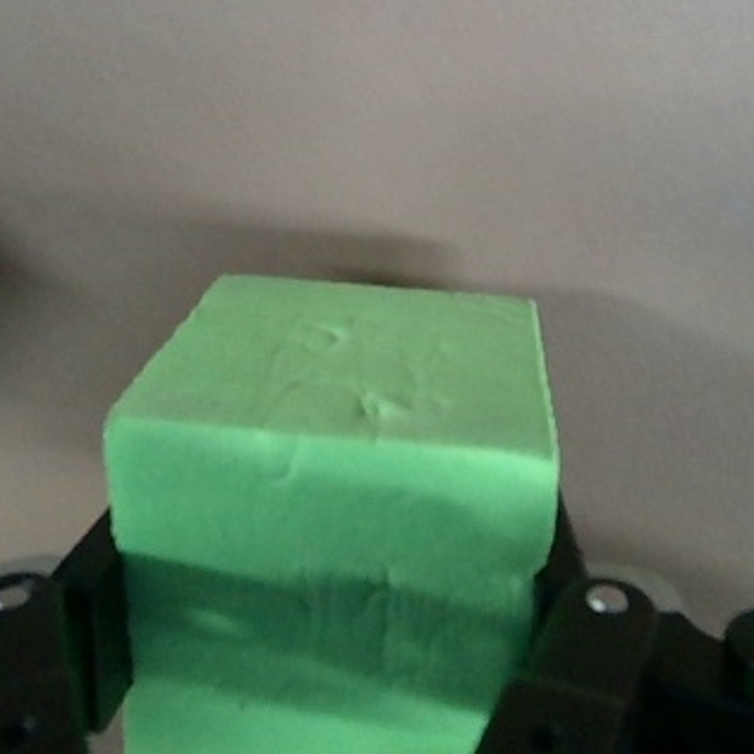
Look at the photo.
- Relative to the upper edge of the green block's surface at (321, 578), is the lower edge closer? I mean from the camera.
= no
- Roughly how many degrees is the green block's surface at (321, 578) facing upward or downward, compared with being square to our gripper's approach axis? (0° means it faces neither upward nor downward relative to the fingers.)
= down by 8°
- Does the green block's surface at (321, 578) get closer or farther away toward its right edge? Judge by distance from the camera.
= closer
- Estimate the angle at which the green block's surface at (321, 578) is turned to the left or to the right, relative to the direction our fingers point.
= left by 5°
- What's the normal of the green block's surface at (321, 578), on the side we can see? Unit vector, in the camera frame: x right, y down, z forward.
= [-0.11, 0.41, -0.91]
